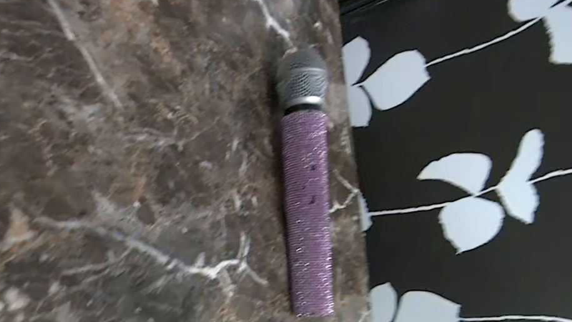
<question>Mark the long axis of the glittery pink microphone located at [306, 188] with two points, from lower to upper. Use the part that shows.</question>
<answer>[310, 315] and [301, 48]</answer>
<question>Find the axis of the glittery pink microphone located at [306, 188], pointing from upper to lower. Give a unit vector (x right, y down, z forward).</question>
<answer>(0.06, 0.97, -0.24)</answer>
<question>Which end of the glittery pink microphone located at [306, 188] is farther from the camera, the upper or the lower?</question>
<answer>The upper end.</answer>
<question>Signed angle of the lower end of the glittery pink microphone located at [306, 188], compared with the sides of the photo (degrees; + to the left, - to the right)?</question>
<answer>-2</answer>
